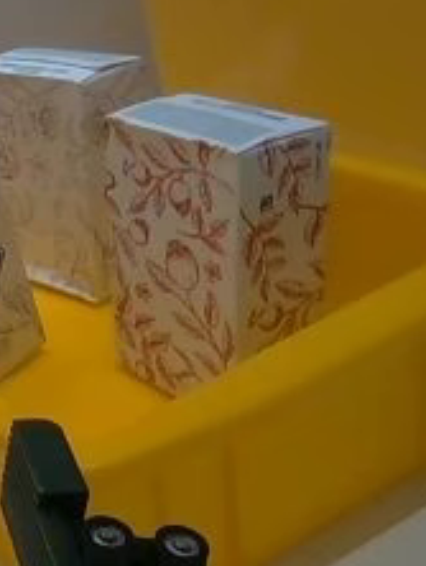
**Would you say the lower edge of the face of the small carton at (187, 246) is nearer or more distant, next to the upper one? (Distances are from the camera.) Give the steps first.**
Normal (right, down, forward): [-0.71, 0.31, -0.63]
Result: More distant.

